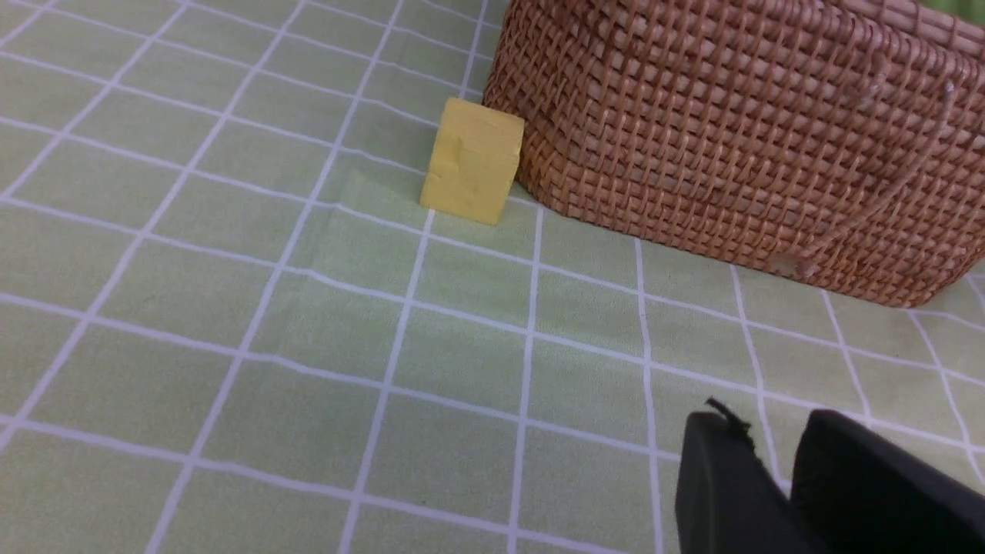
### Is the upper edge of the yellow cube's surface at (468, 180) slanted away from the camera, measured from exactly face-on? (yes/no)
No

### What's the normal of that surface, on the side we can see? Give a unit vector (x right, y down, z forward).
[-0.08, 0.68, -0.72]

